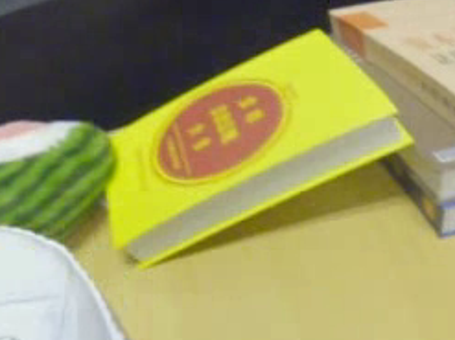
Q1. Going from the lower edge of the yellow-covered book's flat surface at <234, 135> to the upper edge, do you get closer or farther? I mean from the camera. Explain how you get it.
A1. Normal (right, down, forward): x=-0.50, y=-0.58, z=-0.65
Result: farther

